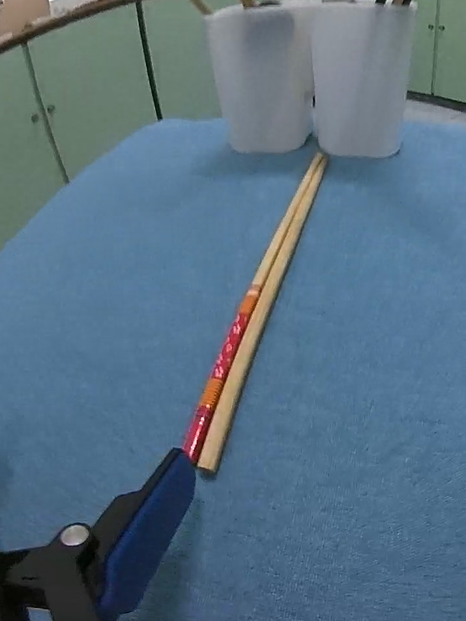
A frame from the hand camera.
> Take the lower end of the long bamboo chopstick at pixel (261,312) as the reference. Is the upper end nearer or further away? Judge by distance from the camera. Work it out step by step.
Ends: upper (328,156); lower (205,471)
Axis, lower to upper (right, down, forward): x=0.32, y=-0.71, z=0.62
Result: Further away.
